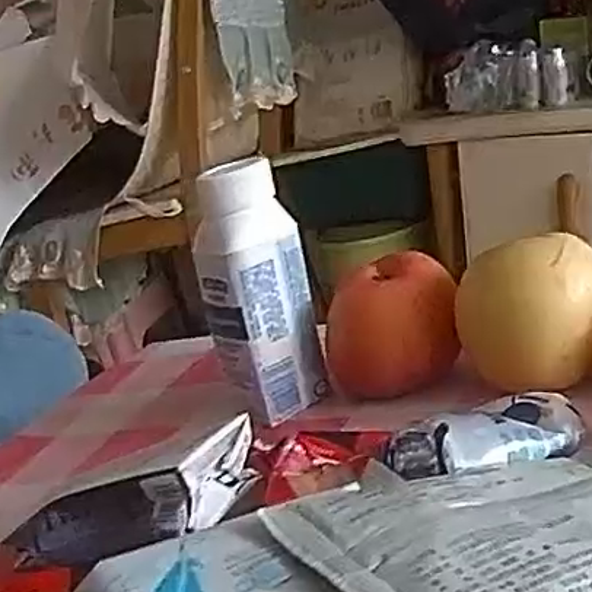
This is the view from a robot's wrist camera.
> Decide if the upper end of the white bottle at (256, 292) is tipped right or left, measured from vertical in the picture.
Left
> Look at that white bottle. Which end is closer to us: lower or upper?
Upper
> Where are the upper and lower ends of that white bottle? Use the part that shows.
(232, 162) and (286, 421)
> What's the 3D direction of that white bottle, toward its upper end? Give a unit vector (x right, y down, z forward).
(-0.22, -0.95, -0.22)
